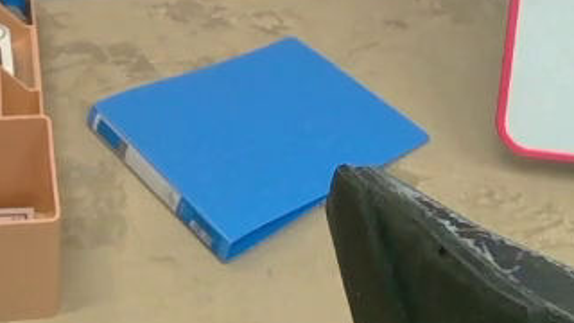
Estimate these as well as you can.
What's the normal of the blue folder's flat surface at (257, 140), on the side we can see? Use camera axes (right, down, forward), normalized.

[0.25, -0.73, -0.64]

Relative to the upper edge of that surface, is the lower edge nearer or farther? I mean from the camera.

Nearer

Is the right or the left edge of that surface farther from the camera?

Right

